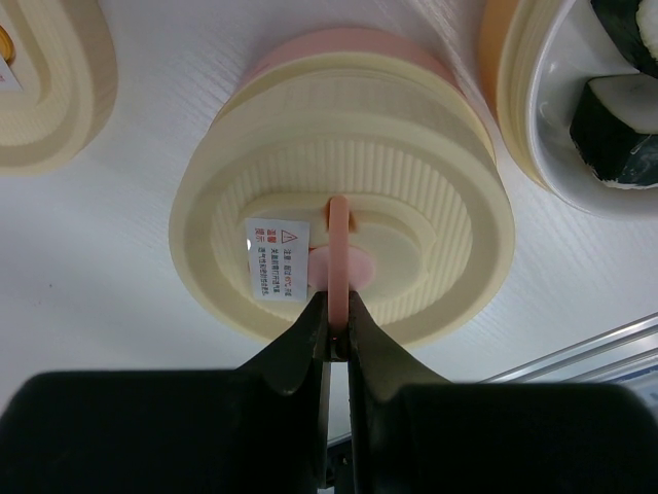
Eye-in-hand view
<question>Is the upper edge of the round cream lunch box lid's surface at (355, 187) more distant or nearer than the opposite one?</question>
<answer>nearer</answer>
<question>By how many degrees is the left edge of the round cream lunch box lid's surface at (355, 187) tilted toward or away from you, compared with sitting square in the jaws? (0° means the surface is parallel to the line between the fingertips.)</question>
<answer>toward me by 1 degree</answer>
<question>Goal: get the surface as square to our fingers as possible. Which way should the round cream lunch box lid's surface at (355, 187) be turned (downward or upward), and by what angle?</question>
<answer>turn it downward by 6 degrees</answer>
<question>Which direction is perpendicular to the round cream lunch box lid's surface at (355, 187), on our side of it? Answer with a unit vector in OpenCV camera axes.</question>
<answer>(-0.01, 0.69, -0.73)</answer>
